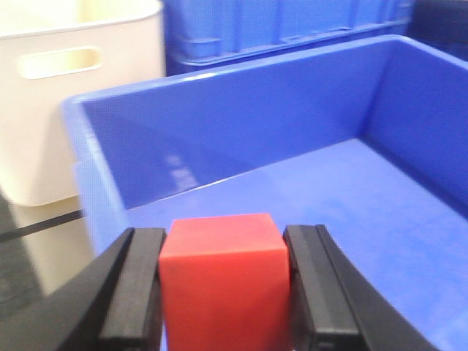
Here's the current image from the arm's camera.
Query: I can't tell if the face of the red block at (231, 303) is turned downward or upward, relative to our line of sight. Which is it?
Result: Downward.
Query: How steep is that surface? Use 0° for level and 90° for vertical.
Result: 67 deg.
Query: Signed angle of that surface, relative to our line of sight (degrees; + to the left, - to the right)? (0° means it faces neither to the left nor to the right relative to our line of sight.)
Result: -2
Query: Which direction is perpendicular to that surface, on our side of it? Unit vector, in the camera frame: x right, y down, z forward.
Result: (0.04, 0.32, -0.95)
